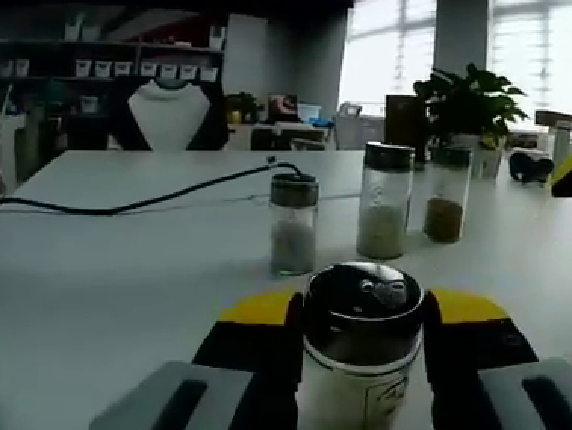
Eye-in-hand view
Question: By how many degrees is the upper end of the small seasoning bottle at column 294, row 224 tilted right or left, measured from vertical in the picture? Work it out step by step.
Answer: Ends: upper column 296, row 174; lower column 293, row 275
Result: right by 2°

